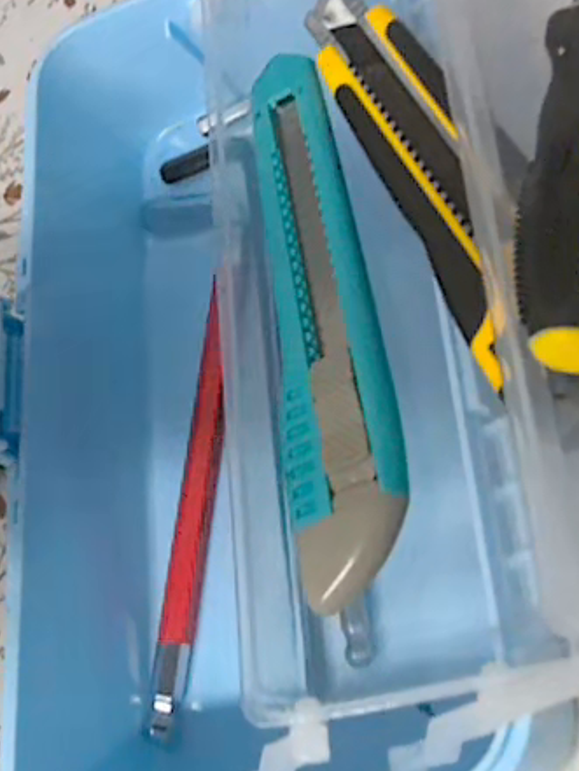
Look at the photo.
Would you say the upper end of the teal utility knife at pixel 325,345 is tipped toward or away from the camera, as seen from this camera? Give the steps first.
Ends: upper 288,53; lower 364,661
Axis, lower to upper (right, down, forward): x=-0.10, y=-0.89, z=0.43
Result: Away from the camera
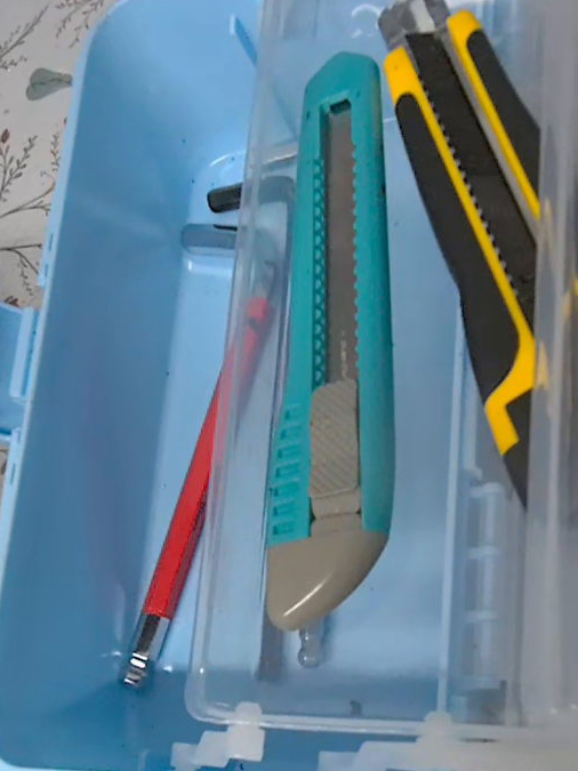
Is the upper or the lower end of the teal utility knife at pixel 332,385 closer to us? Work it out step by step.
Ends: upper 354,54; lower 313,661
Axis, lower to upper (right, down, forward): x=0.09, y=-0.86, z=0.50
Result: The lower end
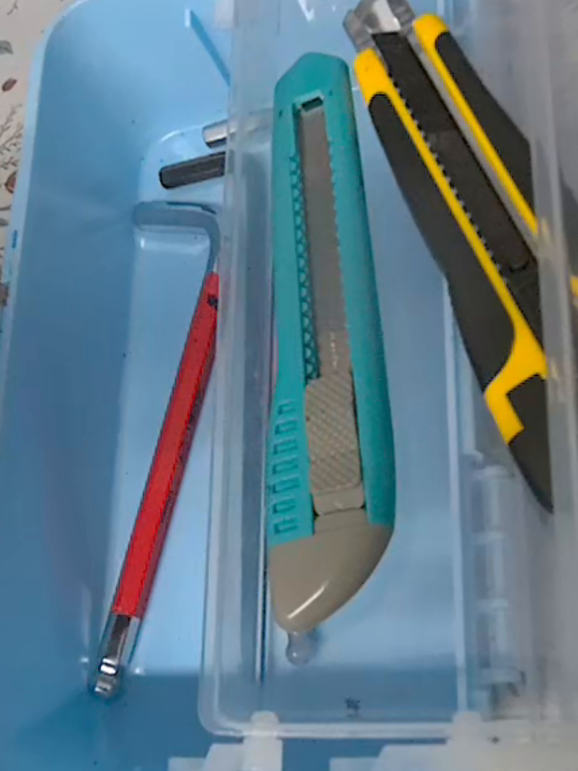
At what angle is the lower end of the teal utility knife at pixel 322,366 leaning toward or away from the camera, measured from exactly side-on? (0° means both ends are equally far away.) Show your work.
Ends: lower 326,661; upper 317,54
Axis, upper to lower (right, down, forward): x=0.00, y=0.89, z=-0.45
Result: Toward the camera by 31 degrees
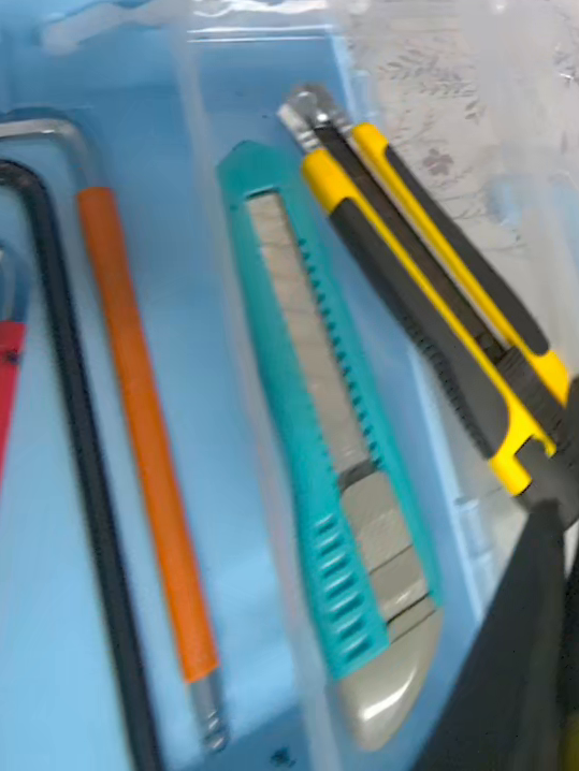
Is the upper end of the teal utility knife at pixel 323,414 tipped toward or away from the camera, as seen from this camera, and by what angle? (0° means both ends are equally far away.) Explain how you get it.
Ends: upper 246,141; lower 412,725
Axis, lower to upper (right, down, forward): x=-0.32, y=-0.94, z=0.13
Result: Away from the camera by 6 degrees
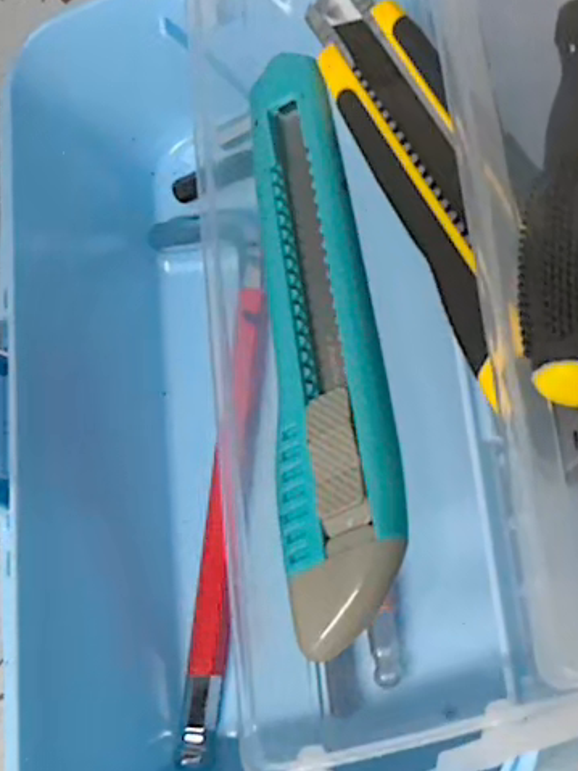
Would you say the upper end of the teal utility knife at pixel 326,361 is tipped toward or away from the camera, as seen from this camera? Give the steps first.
Ends: upper 290,55; lower 360,657
Axis, lower to upper (right, down, forward): x=-0.09, y=-0.89, z=0.44
Result: Away from the camera
